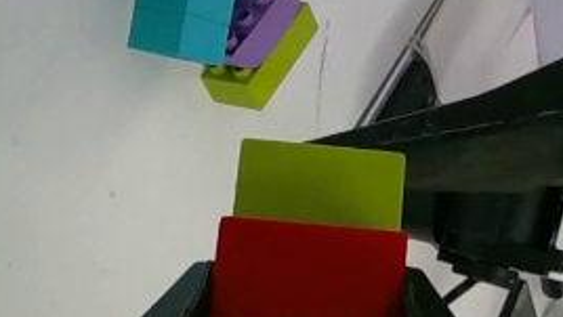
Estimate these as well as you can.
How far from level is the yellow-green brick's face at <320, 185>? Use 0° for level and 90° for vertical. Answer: 64 deg.
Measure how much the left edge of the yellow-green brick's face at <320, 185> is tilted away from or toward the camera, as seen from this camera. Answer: 1 deg away.
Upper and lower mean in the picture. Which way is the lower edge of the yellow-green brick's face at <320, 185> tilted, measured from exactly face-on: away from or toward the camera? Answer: Toward.
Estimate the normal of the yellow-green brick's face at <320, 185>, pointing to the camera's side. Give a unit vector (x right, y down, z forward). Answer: (-0.06, -0.27, -0.96)
